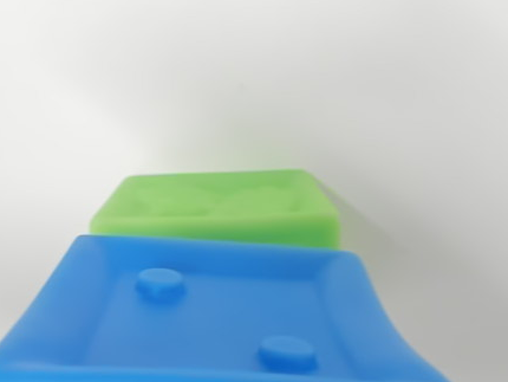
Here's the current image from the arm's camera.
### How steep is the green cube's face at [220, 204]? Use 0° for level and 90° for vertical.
87°

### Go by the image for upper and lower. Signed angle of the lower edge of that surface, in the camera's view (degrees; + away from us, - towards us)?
-75

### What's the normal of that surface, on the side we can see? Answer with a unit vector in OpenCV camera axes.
[-0.01, -0.97, -0.24]

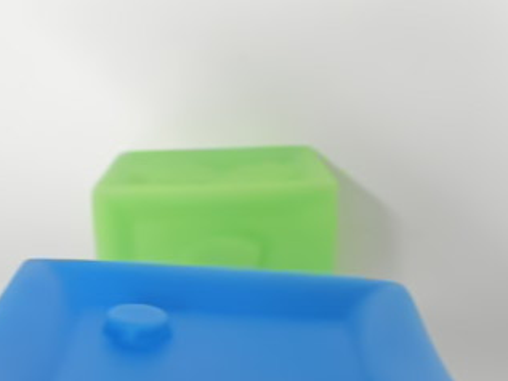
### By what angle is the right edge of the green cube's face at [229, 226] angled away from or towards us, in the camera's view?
0°

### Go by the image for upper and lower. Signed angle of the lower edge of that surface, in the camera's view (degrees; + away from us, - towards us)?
15

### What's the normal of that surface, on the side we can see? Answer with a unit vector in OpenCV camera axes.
[0.03, 0.21, -0.98]

